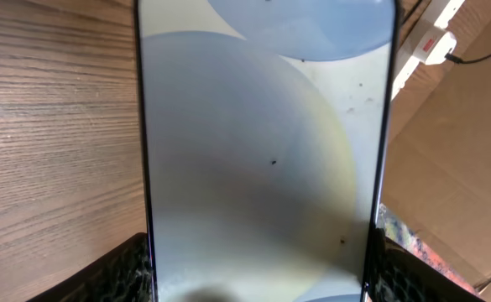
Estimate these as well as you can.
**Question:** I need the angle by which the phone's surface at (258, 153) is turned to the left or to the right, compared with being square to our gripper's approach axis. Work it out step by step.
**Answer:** Normal (right, down, forward): x=-0.04, y=0.24, z=-0.97
Fingers: x=0.07, y=-0.44, z=0.90
Result: right by 2°

